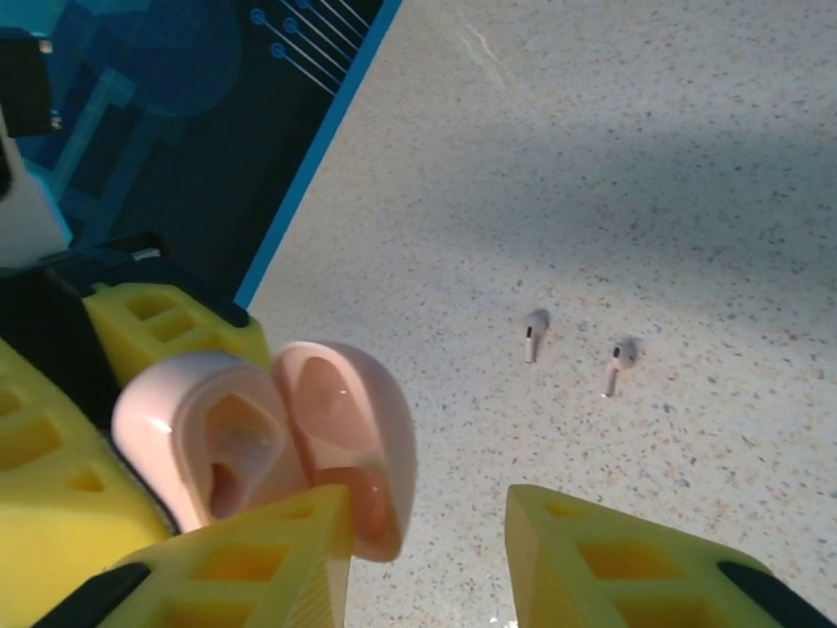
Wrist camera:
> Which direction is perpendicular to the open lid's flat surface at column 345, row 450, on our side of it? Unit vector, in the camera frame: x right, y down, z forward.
[-0.49, 0.14, -0.86]
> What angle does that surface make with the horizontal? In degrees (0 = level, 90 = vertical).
33 deg
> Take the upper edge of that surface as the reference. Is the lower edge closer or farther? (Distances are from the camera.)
farther
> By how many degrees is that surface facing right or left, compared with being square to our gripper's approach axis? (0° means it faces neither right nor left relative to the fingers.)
left by 30 deg
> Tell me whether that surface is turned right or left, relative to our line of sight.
left
